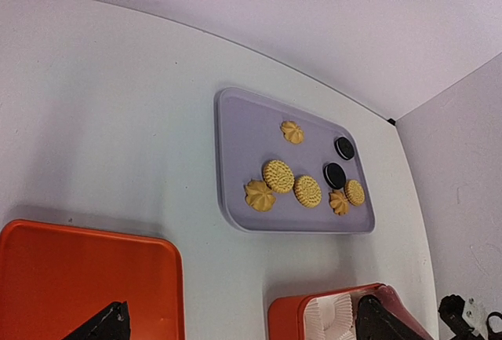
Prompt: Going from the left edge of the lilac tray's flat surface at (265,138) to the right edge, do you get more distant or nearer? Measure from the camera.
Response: more distant

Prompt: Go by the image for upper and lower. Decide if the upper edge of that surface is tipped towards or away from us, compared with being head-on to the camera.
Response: away

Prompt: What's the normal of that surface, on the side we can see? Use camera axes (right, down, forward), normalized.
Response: [0.52, -0.41, -0.75]

